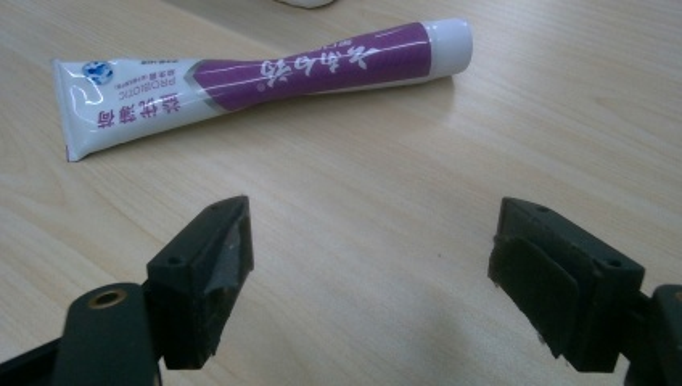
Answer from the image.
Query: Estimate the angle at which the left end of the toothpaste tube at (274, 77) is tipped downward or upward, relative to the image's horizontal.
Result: 10° downward
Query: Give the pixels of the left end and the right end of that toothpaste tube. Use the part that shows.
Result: (49, 117) and (471, 43)
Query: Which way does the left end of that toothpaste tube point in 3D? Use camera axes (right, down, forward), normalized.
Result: (-0.98, 0.19, -0.07)
